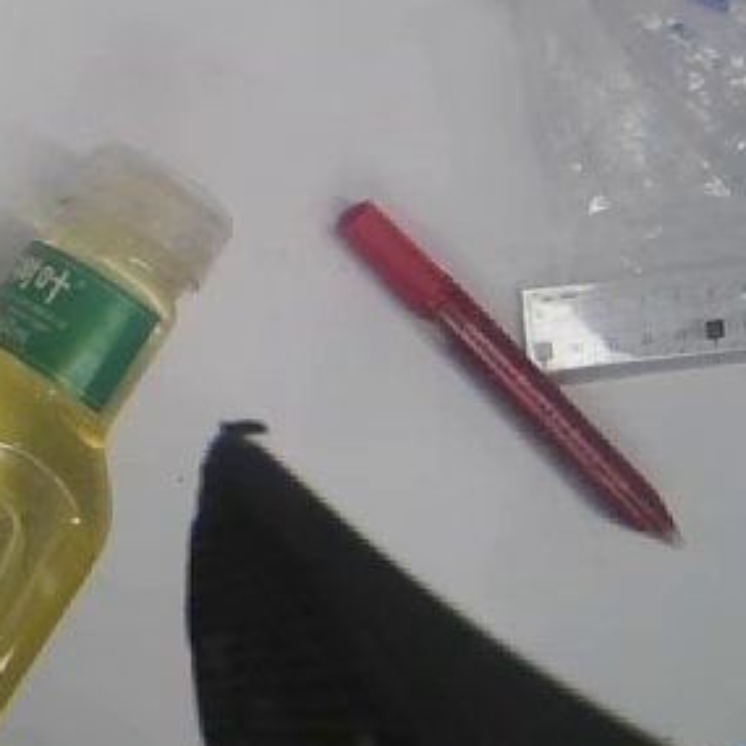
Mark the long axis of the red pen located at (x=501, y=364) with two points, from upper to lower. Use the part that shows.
(x=349, y=207) and (x=672, y=541)
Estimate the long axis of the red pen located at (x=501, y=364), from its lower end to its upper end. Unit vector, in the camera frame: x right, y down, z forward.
[-0.62, -0.67, -0.41]
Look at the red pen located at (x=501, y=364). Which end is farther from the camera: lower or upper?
The lower end
